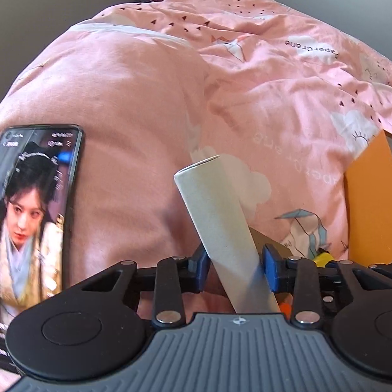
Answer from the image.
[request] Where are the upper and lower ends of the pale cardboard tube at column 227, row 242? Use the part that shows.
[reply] column 195, row 163 and column 261, row 319
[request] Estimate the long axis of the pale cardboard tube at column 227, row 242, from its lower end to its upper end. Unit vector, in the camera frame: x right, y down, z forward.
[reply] x=-0.38, y=-0.92, z=-0.06
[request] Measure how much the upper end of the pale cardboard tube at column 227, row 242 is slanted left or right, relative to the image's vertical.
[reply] left by 23 deg
